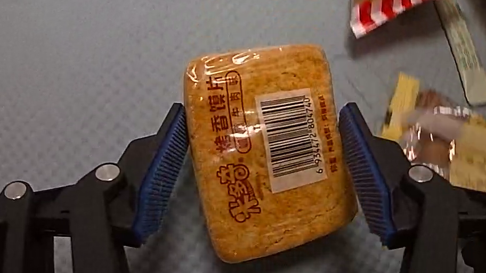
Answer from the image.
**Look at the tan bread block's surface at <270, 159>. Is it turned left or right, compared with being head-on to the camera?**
Right.

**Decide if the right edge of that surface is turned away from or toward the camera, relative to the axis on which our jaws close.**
Away.

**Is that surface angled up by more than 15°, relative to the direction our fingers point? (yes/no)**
Yes.

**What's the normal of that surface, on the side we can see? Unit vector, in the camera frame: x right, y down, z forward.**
x=0.16, y=0.03, z=-0.99

